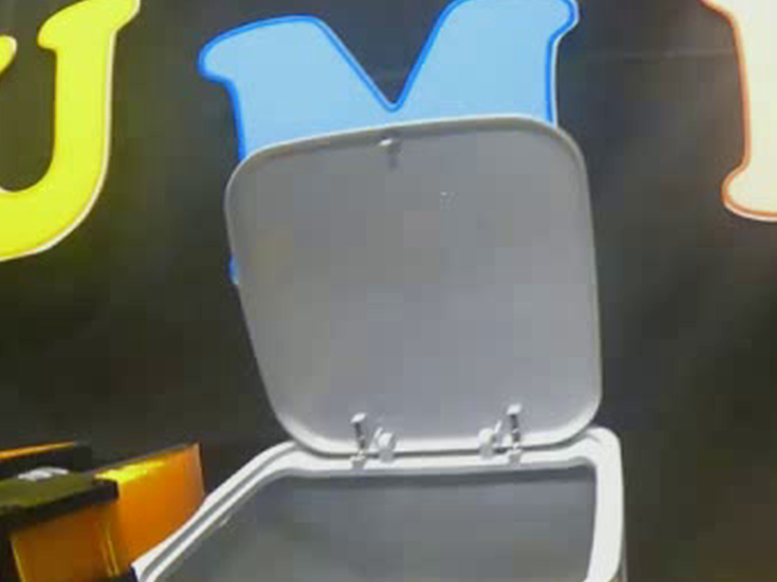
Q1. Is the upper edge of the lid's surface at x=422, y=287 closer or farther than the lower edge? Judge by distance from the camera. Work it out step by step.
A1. Normal (right, down, forward): x=-0.25, y=0.21, z=-0.95
Result: Closer

